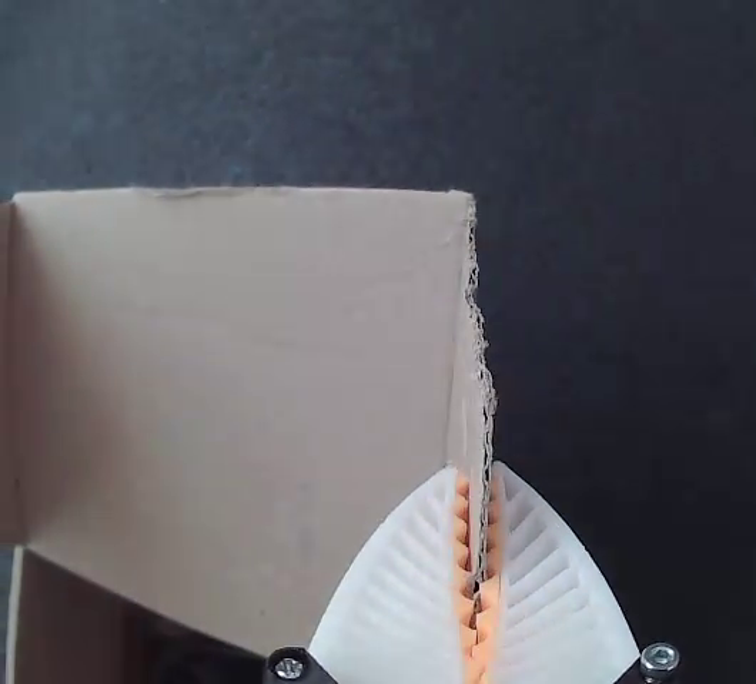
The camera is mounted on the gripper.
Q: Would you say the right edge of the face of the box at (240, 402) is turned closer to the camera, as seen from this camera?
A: yes
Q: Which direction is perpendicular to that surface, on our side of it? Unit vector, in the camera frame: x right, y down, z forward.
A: (-0.40, 0.02, -0.92)
